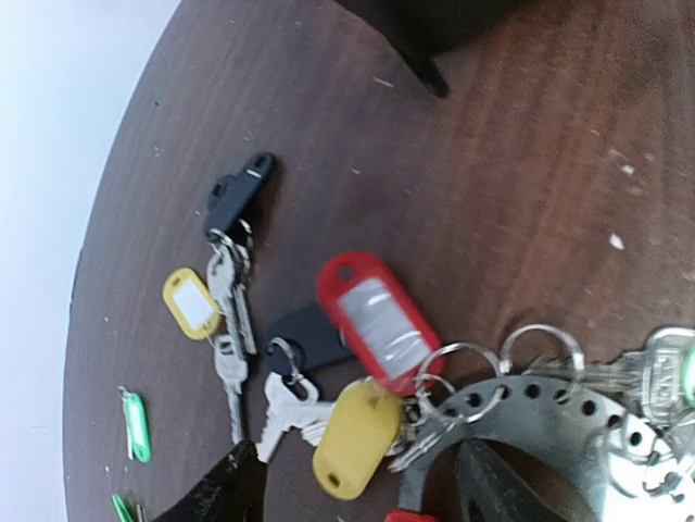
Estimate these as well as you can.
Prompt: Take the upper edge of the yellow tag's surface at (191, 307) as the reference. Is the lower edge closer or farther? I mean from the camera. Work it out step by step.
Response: Normal (right, down, forward): [-0.35, -0.40, -0.85]
Result: Closer.

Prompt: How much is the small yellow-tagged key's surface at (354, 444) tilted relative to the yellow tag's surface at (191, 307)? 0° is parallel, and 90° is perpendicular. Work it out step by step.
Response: Normal (right, down, forward): [-0.57, -0.15, -0.81]
Other normal: [-0.35, -0.40, -0.85]
Result: 19°.

